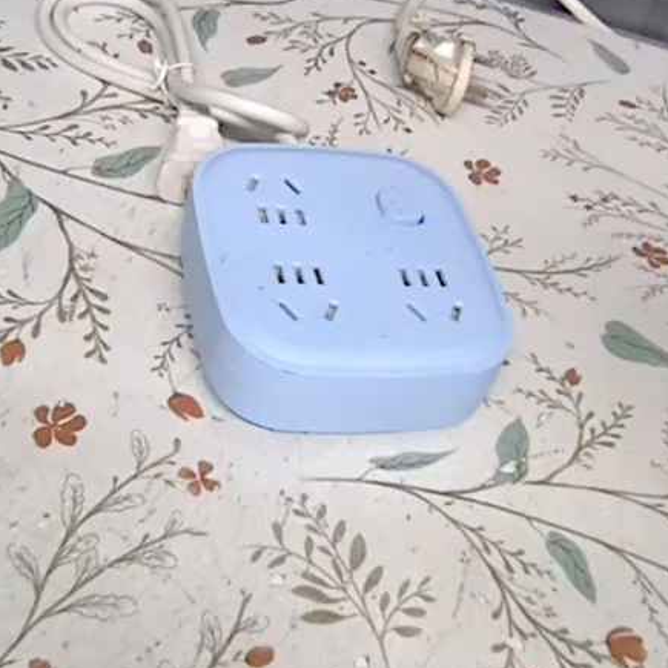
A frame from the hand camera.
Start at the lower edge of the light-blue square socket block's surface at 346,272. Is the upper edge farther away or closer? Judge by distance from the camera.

Farther away

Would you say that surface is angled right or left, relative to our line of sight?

Right

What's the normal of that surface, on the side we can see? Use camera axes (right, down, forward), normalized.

[0.27, -0.67, -0.69]

